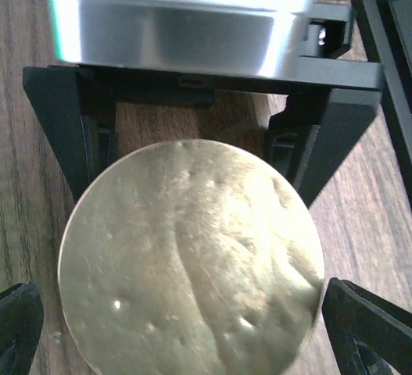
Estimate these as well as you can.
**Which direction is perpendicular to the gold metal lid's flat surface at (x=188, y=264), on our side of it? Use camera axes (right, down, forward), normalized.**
x=0.13, y=-0.20, z=-0.97

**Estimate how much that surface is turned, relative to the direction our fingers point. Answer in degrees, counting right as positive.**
4

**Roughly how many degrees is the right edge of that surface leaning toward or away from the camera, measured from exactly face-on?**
4° away from the camera

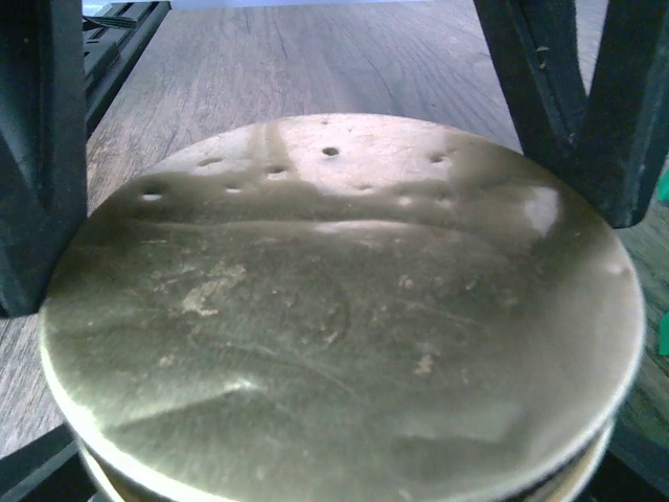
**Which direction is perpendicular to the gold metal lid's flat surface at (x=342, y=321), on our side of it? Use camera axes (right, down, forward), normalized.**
x=-0.03, y=-0.73, z=-0.69

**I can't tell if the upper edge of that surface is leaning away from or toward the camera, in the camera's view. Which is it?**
Away from the camera

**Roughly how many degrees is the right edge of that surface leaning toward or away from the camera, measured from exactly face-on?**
1° toward the camera

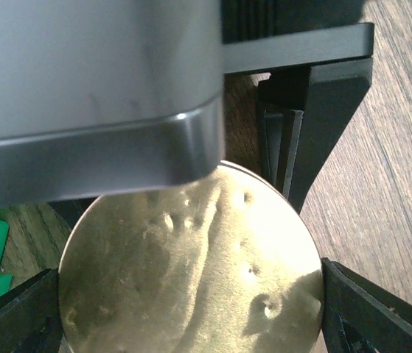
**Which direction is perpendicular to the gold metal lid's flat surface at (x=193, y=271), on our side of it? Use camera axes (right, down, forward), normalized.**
x=0.02, y=-0.03, z=-1.00

